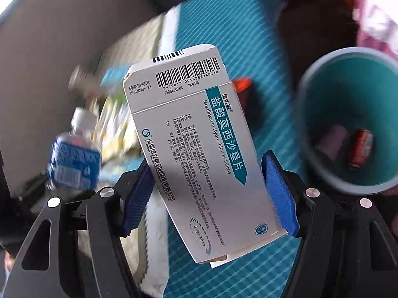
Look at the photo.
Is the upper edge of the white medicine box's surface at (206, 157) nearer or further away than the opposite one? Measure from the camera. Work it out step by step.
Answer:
Normal (right, down, forward): (0.02, 0.11, -0.99)
Result: nearer
